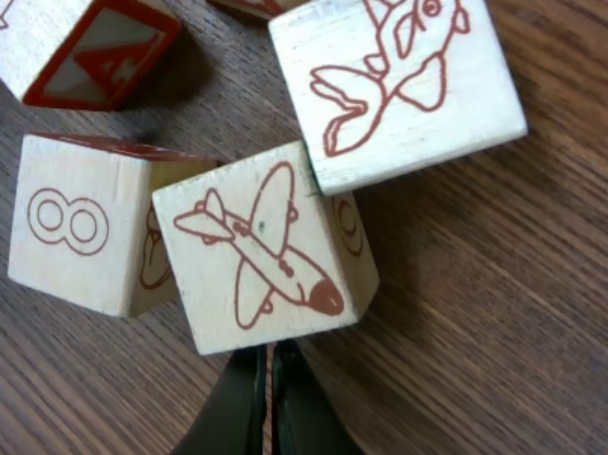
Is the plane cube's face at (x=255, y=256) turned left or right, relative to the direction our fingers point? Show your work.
Normal (right, down, forward): [-0.23, 0.13, -0.97]
Fingers: [-0.06, -0.50, 0.87]
Result: left
